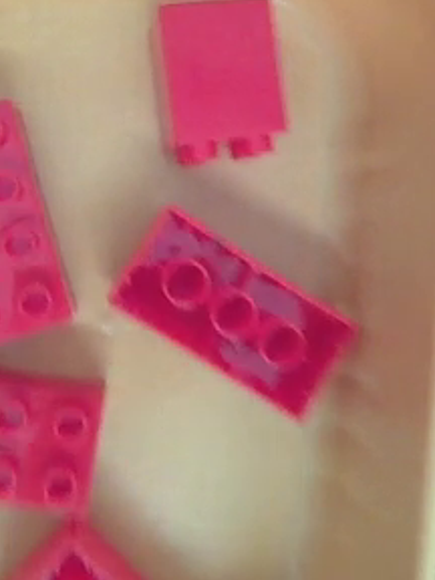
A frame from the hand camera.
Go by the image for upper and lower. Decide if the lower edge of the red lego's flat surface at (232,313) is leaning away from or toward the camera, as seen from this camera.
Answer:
away from the camera
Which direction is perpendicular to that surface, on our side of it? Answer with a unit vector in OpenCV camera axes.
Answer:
[0.11, 0.16, -0.98]
